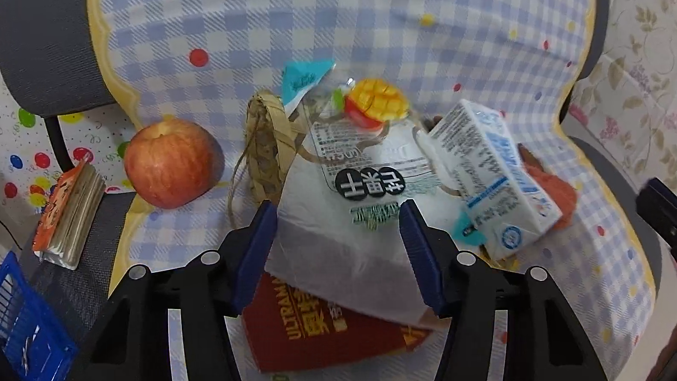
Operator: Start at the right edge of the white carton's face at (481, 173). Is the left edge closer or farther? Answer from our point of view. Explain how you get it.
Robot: Normal (right, down, forward): (-0.86, 0.00, -0.50)
Result: Farther
